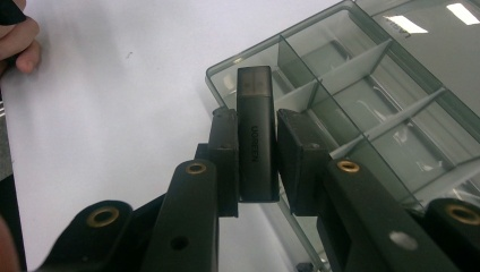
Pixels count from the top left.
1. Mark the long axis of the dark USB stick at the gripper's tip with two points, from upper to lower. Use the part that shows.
[253, 67] and [259, 201]
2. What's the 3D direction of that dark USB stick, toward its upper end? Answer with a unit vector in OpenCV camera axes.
[-0.02, -0.94, 0.33]
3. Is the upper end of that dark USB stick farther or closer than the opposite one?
Farther.
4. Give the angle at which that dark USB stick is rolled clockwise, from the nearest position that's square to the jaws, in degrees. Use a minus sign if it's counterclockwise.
-1
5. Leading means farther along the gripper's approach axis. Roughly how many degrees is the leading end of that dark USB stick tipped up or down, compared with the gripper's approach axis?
Up by 53 degrees.
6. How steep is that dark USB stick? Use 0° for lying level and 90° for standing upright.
2 degrees.
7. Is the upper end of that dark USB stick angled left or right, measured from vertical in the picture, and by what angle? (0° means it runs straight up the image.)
Left by 2 degrees.
